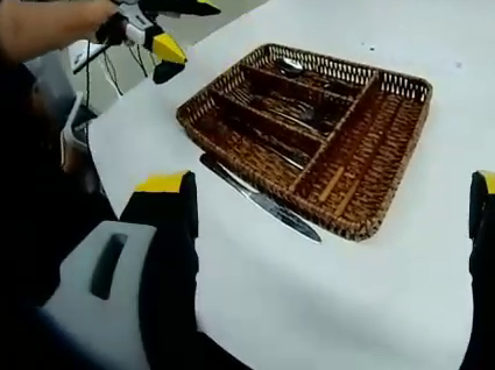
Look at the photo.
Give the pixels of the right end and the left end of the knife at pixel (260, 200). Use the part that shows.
(323, 237) and (201, 156)
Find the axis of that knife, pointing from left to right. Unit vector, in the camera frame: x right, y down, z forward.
[0.68, 0.47, -0.56]
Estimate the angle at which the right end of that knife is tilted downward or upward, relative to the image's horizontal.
34 degrees downward
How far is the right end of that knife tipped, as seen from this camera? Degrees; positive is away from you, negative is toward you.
-33
